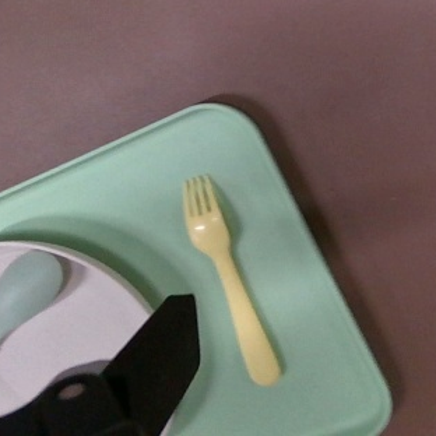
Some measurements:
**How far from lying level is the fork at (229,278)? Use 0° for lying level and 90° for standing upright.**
1 degree

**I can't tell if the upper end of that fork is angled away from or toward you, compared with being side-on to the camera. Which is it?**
Toward

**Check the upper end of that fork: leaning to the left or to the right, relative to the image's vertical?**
Left

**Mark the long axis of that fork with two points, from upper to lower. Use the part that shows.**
(190,178) and (271,384)

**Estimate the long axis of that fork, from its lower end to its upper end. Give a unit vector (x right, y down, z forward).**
(-0.36, -0.89, -0.29)

